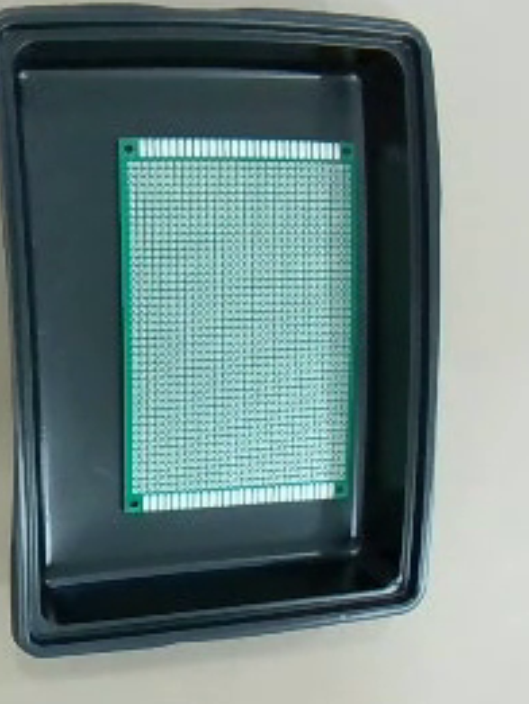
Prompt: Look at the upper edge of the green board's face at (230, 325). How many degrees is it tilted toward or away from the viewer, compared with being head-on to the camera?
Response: 7 degrees toward.

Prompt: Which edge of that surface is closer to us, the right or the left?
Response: Left.

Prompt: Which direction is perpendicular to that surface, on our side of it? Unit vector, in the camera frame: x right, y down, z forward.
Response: [0.36, 0.14, -0.92]

